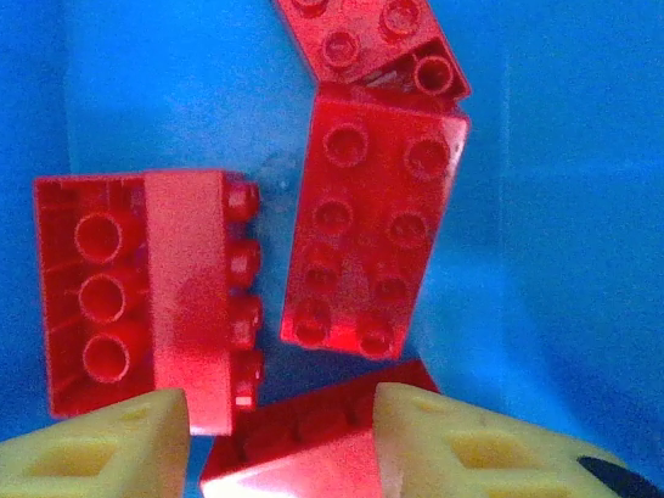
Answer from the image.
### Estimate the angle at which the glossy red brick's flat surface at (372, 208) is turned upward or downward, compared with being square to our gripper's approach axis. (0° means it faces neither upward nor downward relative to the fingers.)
1 degree up

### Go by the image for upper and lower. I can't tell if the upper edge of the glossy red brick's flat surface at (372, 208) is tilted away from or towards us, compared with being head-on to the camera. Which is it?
Towards

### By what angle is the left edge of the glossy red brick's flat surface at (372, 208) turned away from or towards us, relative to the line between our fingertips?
10 degrees away

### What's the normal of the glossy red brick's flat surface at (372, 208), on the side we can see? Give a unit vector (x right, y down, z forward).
x=-0.07, y=0.45, z=-0.89

